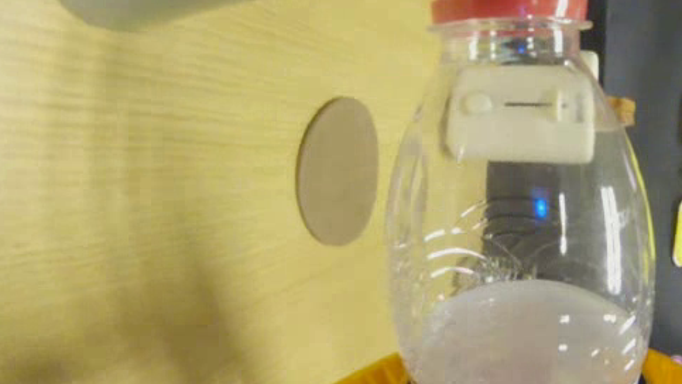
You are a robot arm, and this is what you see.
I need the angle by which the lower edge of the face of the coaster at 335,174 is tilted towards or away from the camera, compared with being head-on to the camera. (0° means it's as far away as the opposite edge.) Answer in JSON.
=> {"direction": "away", "degrees": 5}
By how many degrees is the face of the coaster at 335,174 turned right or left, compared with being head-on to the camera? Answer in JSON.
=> {"direction": "right", "degrees": 57}
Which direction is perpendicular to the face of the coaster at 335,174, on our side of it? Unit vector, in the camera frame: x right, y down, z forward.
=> x=0.84, y=0.06, z=-0.53
